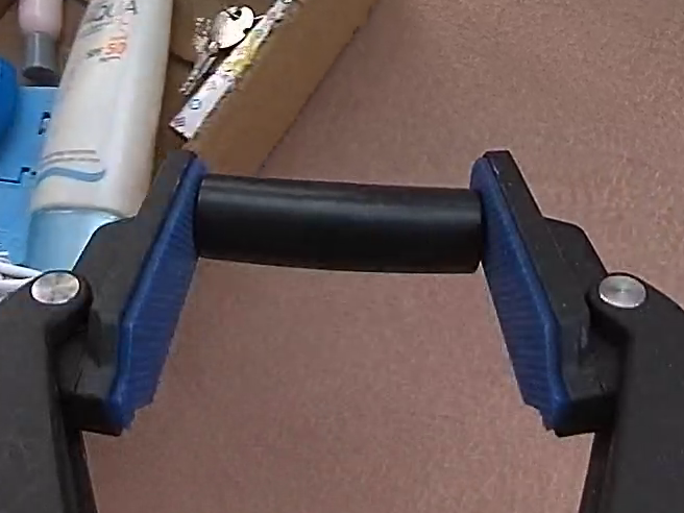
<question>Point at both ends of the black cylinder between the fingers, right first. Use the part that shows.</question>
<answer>[484, 234] and [194, 215]</answer>
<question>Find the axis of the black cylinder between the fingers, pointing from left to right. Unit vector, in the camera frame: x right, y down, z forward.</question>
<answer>(1.00, 0.07, 0.03)</answer>
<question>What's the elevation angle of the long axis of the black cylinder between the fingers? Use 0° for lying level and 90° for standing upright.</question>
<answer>9 degrees</answer>
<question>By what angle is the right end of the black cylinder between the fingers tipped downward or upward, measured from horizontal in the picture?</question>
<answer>4 degrees downward</answer>
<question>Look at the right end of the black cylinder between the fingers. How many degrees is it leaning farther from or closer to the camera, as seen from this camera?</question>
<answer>2 degrees farther from the camera</answer>
